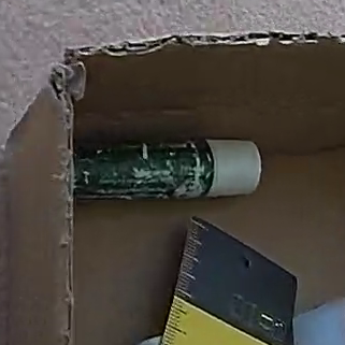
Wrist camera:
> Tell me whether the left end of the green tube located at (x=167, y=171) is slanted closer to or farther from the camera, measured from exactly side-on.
closer
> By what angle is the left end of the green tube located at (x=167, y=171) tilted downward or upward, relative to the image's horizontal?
down by 2°
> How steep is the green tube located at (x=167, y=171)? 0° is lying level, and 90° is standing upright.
0°
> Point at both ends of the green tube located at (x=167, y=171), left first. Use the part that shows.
(x=71, y=174) and (x=261, y=168)
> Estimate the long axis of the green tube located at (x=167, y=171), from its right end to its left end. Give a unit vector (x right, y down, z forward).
[-0.89, 0.01, -0.45]
